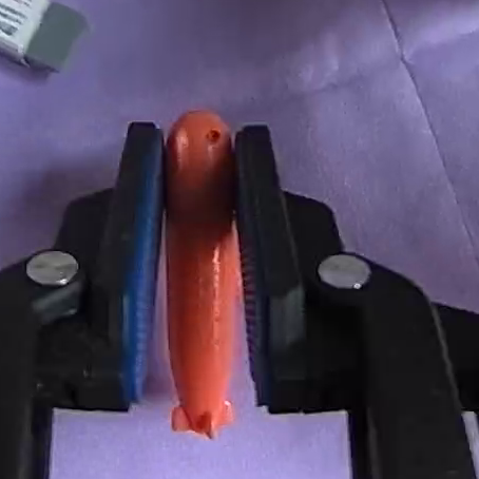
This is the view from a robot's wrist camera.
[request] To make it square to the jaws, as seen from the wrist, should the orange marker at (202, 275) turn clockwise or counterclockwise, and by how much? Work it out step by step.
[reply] Ends: upper (201, 111); lower (203, 437)
Axis, lower to upper (right, down, forward): x=0.00, y=-0.95, z=-0.32
Fingers: x=-0.06, y=-0.62, z=0.79
Result: 0 deg
